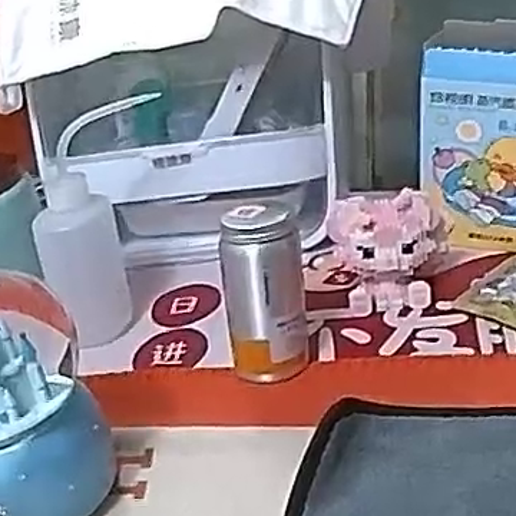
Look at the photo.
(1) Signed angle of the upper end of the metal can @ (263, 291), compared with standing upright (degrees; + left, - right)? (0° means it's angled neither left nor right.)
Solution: -2
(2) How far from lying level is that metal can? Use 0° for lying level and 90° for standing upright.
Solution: 83°
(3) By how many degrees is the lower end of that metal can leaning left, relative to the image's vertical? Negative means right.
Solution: -5
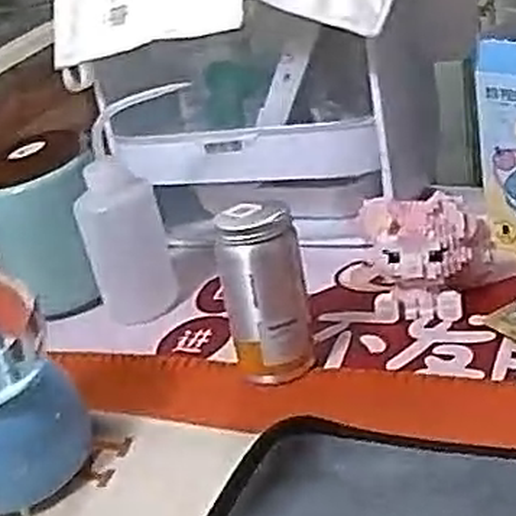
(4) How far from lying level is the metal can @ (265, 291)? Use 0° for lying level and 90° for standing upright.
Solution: 84°
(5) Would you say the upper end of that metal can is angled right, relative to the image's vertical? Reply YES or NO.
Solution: NO
